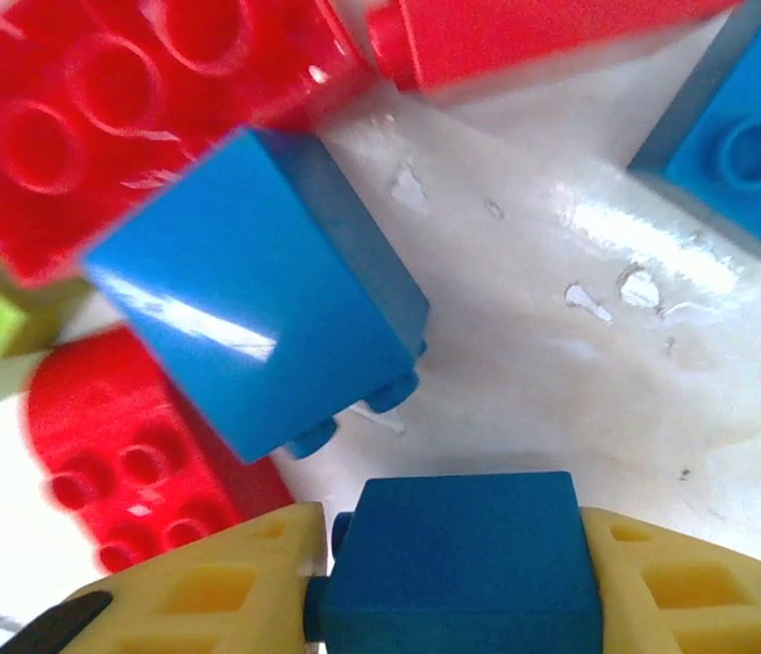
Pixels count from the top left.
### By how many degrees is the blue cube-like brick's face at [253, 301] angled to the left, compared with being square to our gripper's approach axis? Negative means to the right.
3

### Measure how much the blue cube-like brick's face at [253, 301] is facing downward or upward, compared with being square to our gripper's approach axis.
Upward by 6°

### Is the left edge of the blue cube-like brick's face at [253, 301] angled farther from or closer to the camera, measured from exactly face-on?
Farther from the camera

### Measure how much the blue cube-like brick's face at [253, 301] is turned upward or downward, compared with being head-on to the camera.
Downward by 17°

